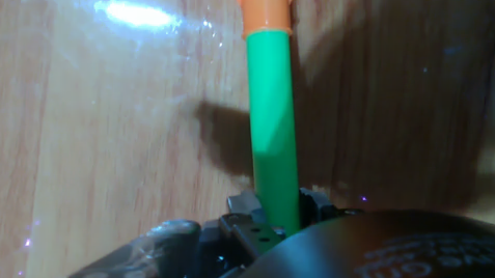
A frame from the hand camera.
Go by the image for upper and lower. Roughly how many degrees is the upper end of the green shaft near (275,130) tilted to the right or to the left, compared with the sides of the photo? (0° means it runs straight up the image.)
4 degrees left

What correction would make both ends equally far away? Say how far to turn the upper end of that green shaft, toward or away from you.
Turn it 5 degrees toward me

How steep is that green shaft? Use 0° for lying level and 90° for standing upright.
22 degrees

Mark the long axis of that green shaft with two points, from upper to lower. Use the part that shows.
(268,30) and (283,235)

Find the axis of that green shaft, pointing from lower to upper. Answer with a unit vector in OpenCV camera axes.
(-0.06, -1.00, 0.08)

